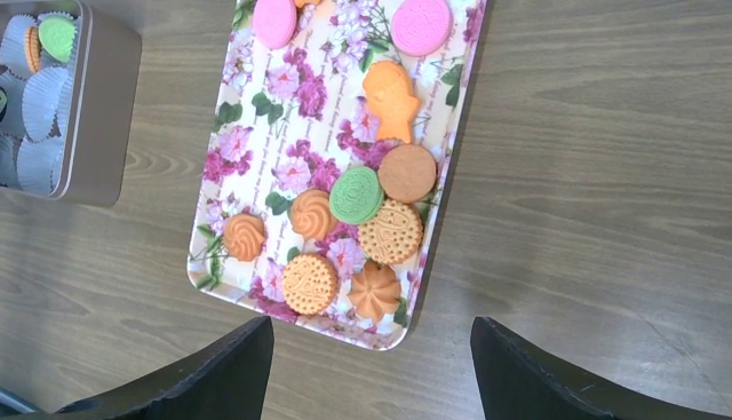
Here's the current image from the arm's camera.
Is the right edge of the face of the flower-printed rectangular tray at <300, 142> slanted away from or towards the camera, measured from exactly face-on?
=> towards
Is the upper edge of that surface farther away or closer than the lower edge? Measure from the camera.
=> farther away
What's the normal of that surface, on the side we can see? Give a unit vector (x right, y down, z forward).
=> x=-0.42, y=-0.14, z=-0.90
